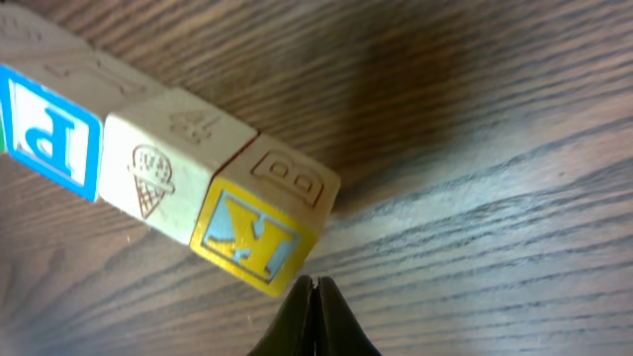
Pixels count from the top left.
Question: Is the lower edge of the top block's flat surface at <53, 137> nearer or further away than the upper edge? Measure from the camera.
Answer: further away

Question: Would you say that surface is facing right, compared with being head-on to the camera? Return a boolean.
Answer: false

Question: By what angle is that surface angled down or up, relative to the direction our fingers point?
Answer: down by 1°

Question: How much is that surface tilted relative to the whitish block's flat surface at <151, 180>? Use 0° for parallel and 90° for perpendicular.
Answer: 2°

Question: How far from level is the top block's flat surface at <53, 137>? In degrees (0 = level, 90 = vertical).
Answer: 3°

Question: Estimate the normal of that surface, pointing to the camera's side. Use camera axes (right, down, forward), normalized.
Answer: x=-0.24, y=0.41, z=-0.88

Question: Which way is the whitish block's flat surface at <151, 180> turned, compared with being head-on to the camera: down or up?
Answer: down

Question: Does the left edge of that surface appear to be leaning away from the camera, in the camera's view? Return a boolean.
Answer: true

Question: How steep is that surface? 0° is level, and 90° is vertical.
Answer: 5°

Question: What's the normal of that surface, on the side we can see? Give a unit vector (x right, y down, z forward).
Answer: x=-0.22, y=0.38, z=-0.90

